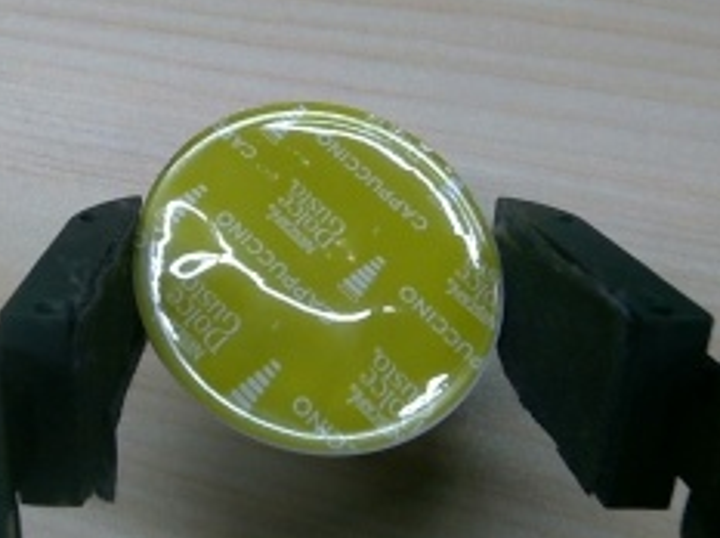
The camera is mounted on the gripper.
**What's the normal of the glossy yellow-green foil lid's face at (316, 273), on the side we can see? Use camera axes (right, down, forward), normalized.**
x=0.12, y=-0.12, z=-0.99

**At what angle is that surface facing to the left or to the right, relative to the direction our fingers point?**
Left by 2°

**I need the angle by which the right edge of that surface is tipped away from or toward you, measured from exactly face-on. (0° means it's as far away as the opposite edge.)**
Away by 3°

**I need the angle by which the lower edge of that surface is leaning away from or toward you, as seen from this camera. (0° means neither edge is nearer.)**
Toward by 6°

